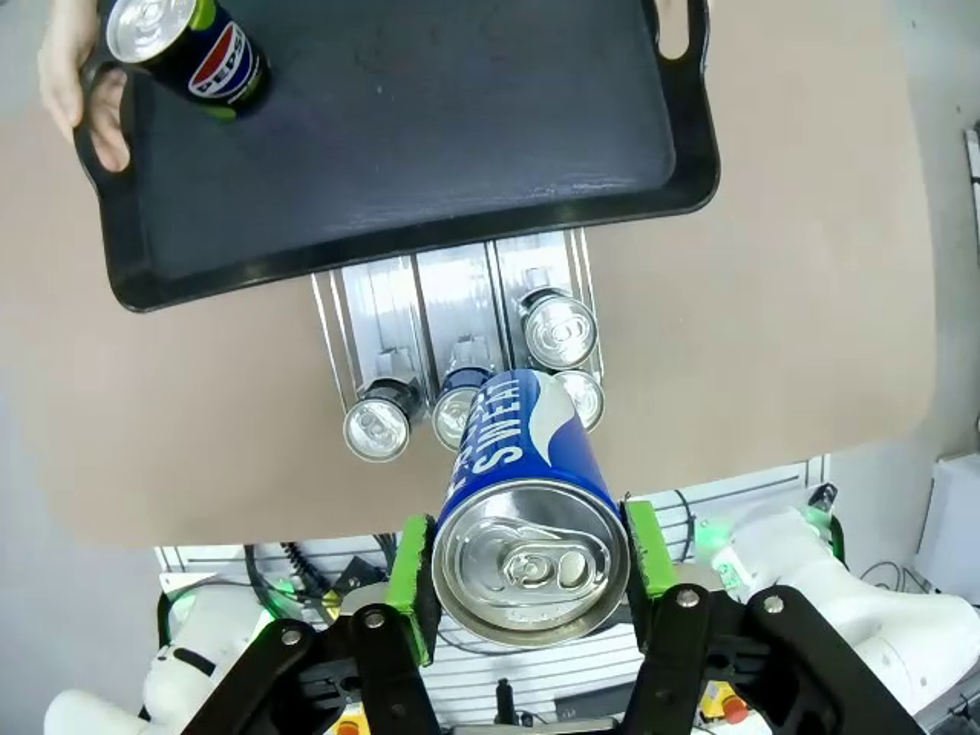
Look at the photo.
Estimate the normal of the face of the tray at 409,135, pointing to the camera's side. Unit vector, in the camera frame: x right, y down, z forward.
[0.02, 0.22, -0.97]

